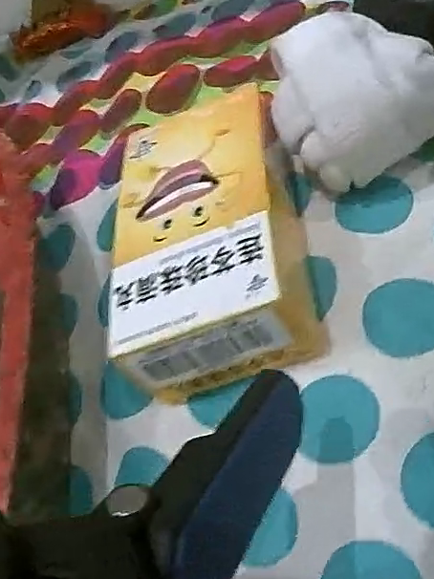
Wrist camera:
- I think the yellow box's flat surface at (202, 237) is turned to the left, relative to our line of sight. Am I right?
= yes
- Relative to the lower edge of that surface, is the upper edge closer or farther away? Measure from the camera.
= farther away
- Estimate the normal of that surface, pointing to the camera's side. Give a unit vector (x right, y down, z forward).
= x=-0.46, y=-0.50, z=-0.73
